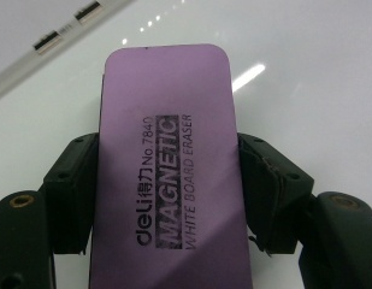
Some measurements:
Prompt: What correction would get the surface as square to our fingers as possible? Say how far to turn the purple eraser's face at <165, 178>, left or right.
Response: Turn it right by 4 degrees.

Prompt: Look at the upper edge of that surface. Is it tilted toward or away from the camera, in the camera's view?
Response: Away.

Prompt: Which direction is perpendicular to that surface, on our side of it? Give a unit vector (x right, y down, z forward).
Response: (0.10, -0.31, -0.94)

